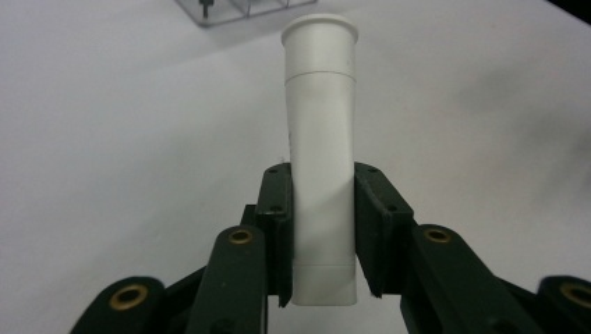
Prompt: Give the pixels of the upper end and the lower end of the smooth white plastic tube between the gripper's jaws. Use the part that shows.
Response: <316, 14> and <325, 305>

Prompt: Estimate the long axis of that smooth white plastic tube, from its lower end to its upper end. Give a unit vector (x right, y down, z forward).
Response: (-0.02, -0.99, 0.11)

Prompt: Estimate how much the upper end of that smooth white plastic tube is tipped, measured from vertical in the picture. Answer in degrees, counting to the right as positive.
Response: -2

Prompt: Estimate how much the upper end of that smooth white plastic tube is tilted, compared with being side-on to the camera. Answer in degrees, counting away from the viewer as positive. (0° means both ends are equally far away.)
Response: 9

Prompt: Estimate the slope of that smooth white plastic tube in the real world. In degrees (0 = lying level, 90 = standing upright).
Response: 27 deg

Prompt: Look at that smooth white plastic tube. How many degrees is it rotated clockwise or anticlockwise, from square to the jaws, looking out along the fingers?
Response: 2 deg anticlockwise

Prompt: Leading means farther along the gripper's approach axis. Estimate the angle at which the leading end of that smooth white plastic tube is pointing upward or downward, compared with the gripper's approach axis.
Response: 65 deg upward

